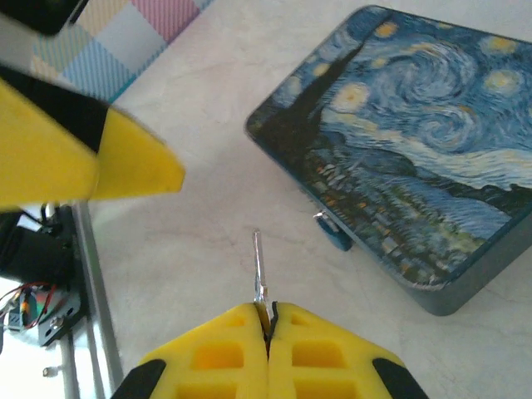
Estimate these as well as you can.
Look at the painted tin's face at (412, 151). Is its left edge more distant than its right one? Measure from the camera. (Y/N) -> Y
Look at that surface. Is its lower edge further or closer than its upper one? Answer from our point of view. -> Closer
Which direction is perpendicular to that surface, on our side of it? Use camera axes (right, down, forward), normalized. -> [-0.49, -0.44, -0.75]
